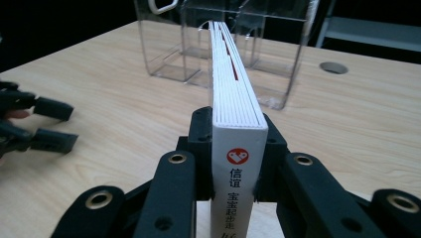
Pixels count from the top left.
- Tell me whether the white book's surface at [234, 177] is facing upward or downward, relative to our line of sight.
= Downward.
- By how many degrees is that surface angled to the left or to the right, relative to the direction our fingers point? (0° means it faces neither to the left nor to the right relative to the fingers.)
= 0°.
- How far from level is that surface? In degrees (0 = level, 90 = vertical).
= 79°.
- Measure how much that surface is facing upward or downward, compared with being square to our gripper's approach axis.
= Downward by 11°.
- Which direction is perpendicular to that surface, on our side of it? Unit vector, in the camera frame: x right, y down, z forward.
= x=0.00, y=0.48, z=-0.88
